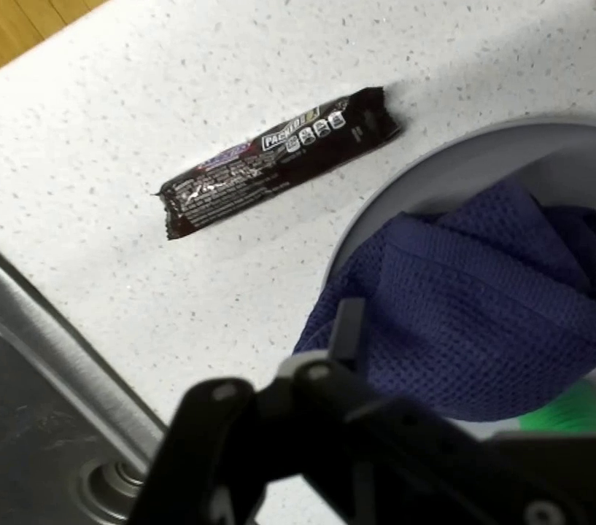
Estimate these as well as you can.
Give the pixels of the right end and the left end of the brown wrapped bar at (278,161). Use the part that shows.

(392,106) and (156,220)

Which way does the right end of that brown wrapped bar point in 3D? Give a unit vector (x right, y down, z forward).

x=0.86, y=-0.39, z=-0.34

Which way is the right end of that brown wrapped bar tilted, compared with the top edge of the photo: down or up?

up

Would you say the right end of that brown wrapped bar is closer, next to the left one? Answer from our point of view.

yes

